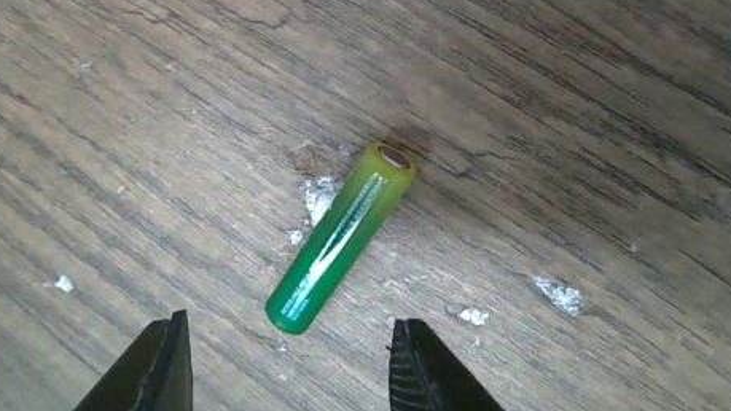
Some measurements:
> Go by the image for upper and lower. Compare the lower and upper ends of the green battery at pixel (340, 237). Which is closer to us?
the upper end
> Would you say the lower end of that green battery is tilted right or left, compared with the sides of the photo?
left
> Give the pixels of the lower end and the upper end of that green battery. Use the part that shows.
(277, 327) and (400, 150)
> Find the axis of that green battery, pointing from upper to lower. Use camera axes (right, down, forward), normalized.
[-0.53, 0.76, 0.39]
